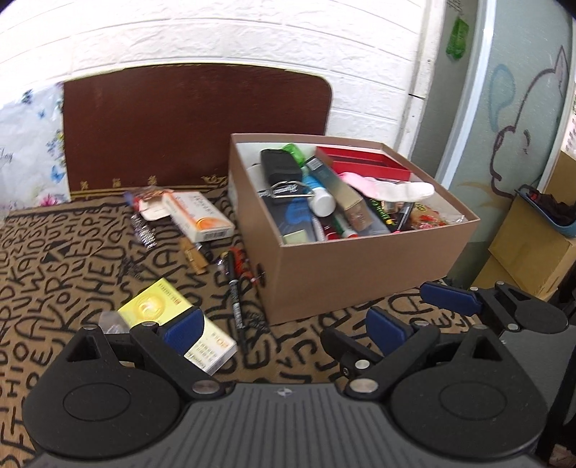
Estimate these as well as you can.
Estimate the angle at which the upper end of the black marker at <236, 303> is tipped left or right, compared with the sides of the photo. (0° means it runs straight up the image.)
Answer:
9 deg left
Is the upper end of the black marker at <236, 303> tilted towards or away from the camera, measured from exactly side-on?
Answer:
away from the camera
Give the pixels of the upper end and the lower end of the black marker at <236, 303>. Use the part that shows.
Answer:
<228, 251> and <244, 355>
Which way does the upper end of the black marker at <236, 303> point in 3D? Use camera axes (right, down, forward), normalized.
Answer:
x=-0.24, y=-0.70, z=0.68
